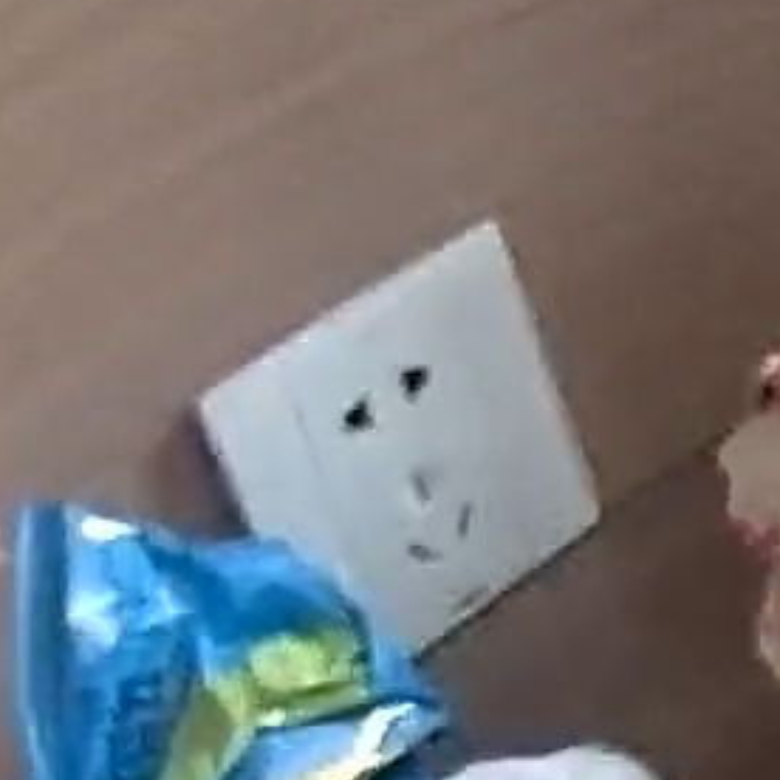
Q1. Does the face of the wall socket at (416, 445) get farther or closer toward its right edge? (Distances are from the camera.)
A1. Farther

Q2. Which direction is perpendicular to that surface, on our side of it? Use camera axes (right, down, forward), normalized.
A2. (0.33, 0.05, -0.94)

